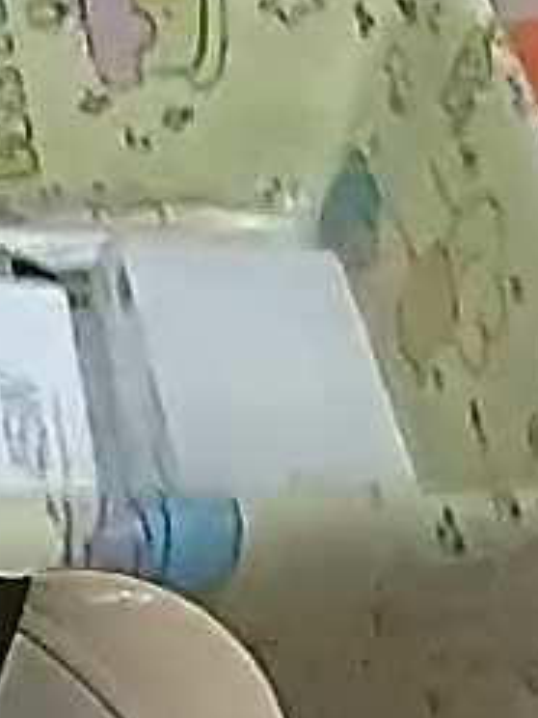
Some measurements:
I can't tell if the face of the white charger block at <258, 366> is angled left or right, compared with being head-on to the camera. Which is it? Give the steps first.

Normal (right, down, forward): x=0.30, y=-0.65, z=-0.70
Result: right

